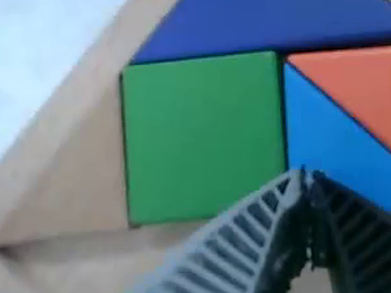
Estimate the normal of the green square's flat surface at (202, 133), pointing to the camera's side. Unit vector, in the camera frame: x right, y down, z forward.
[-0.35, -0.02, -0.94]
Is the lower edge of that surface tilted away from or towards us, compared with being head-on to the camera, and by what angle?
Towards us by 2 degrees.
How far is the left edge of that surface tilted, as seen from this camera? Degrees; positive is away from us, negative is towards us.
20
